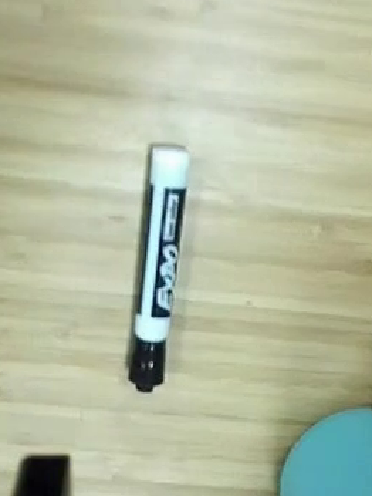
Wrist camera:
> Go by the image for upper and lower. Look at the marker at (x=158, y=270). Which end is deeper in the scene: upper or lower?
lower
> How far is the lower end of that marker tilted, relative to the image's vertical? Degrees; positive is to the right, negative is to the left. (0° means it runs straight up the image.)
-7
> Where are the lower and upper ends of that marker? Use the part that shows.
(x=144, y=391) and (x=172, y=145)
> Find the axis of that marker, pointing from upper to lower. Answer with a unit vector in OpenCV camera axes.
(-0.12, 0.96, 0.26)
